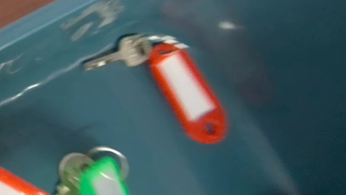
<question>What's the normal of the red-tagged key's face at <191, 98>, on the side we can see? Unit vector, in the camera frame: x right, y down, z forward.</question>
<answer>(0.52, 0.01, -0.86)</answer>
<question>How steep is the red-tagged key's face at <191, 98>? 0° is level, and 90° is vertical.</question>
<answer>10°</answer>
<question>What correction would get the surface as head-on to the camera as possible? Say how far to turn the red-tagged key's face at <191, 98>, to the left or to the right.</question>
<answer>turn it to the left by 33°</answer>
